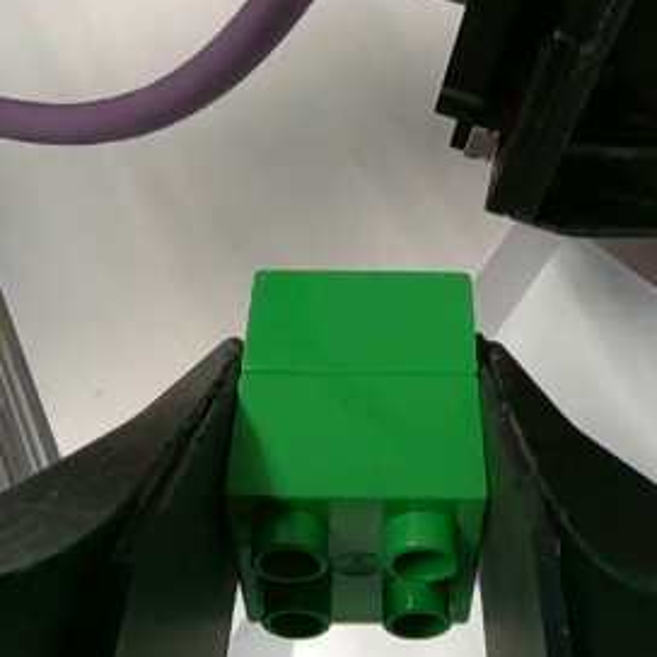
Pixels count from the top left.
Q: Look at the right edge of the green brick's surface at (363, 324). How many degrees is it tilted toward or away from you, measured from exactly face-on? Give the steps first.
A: Normal (right, down, forward): (-0.06, -0.59, -0.81)
Result: Toward me by 2°.
